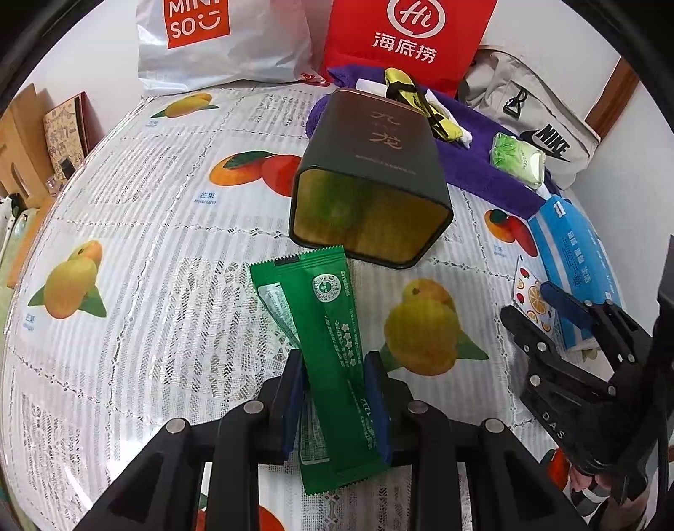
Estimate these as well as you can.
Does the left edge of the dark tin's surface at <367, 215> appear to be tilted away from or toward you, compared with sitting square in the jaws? away from me
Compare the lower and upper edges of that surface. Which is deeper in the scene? the lower edge
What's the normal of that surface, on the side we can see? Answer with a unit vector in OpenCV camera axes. [-0.14, 0.83, -0.54]
